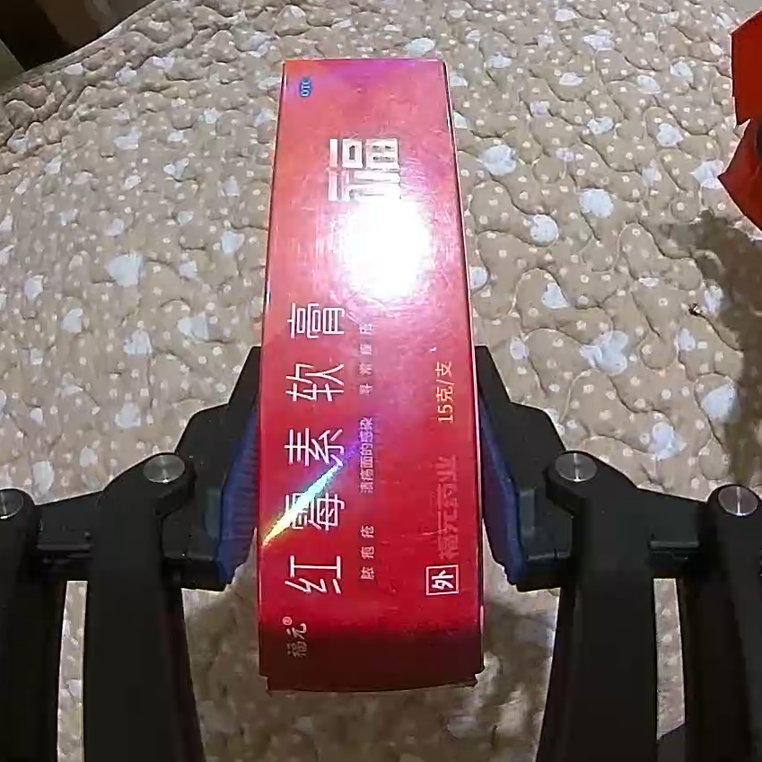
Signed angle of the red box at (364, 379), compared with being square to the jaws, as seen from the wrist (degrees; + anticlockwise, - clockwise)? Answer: 1
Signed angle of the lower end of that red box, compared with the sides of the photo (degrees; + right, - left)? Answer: 0
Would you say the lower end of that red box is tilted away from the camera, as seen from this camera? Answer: No
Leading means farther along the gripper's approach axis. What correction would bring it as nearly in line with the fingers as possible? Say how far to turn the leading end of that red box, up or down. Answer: Turn it down by 49°
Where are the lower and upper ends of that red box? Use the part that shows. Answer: (366, 693) and (362, 59)
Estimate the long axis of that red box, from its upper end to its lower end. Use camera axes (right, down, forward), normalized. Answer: [0.01, 0.99, -0.16]
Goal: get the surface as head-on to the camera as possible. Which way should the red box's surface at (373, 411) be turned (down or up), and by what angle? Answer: Turn it down by 6°
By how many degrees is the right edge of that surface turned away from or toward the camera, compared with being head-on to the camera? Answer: Away by 2°
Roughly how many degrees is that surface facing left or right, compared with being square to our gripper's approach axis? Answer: Right by 1°
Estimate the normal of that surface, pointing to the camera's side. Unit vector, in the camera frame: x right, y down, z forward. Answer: [0.04, -0.16, -0.99]
